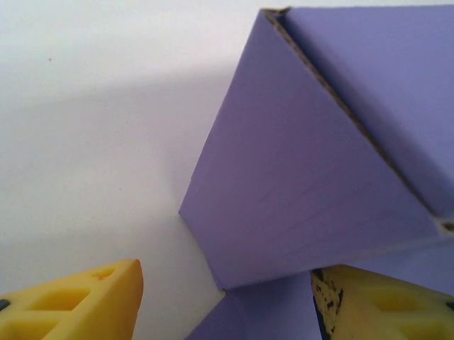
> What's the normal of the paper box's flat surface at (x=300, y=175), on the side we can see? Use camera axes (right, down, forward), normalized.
x=-0.81, y=0.36, z=-0.47
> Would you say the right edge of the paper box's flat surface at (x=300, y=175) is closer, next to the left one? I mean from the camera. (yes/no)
yes
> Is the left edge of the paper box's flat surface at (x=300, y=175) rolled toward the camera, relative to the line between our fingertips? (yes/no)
no
